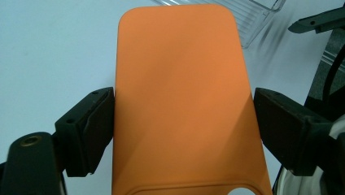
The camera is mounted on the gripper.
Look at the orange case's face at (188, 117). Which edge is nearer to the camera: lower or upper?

The lower edge.

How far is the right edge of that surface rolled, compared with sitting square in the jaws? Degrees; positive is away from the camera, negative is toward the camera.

2

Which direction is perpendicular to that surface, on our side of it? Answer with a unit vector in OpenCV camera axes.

[0.03, -0.25, -0.97]

